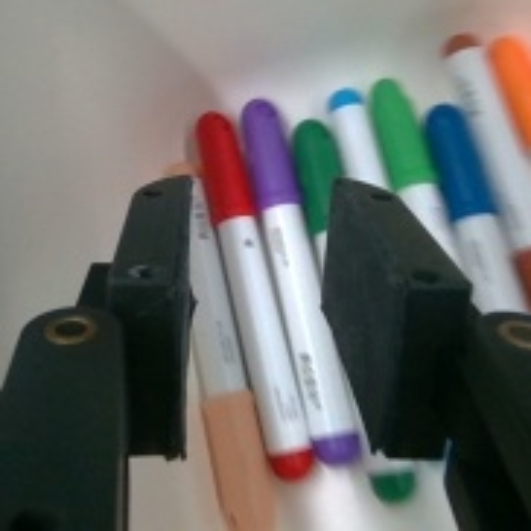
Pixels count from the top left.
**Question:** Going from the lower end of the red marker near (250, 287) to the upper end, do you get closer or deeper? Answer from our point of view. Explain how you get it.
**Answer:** Ends: upper (209, 112); lower (295, 480)
Axis, lower to upper (right, down, forward): [-0.23, -0.95, 0.22]
Result: Deeper

